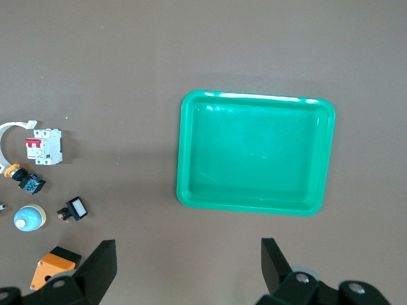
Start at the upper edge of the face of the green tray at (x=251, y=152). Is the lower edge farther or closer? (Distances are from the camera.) farther
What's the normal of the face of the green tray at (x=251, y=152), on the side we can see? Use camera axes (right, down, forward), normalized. x=-0.05, y=0.14, z=-0.99
